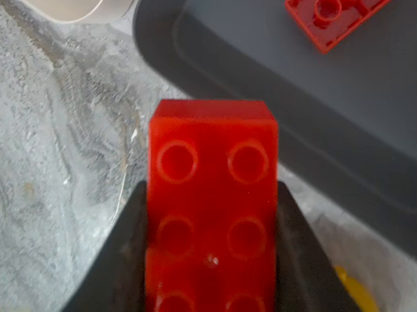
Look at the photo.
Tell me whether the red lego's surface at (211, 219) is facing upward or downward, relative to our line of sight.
Down.
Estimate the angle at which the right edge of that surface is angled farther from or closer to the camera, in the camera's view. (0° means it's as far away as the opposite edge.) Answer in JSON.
{"direction": "closer", "degrees": 1}
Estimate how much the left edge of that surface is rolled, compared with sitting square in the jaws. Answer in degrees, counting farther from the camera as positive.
2
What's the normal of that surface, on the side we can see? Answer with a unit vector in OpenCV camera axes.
(-0.03, 0.24, -0.97)
